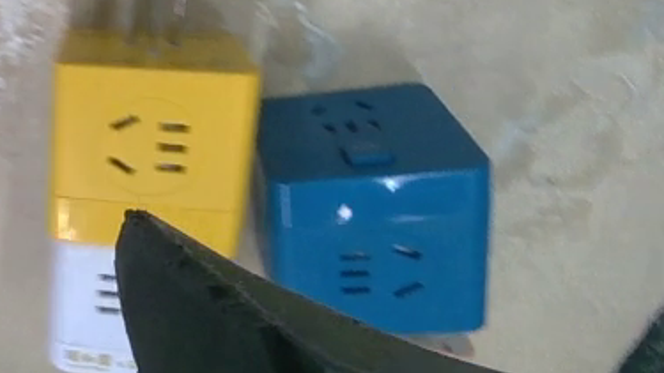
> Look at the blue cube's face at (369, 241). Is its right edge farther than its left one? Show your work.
Normal (right, down, forward): (0.20, 0.50, -0.85)
Result: yep
